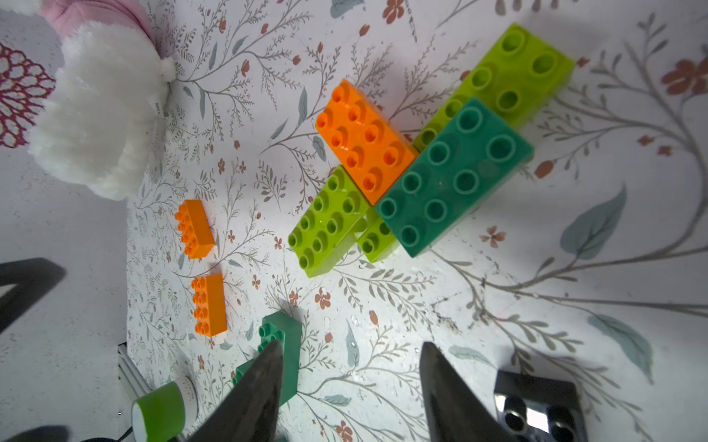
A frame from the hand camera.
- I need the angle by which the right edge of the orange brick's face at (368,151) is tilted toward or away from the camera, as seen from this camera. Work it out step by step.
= Normal (right, down, forward): (-0.54, 0.03, -0.84)
Result: toward by 30 degrees
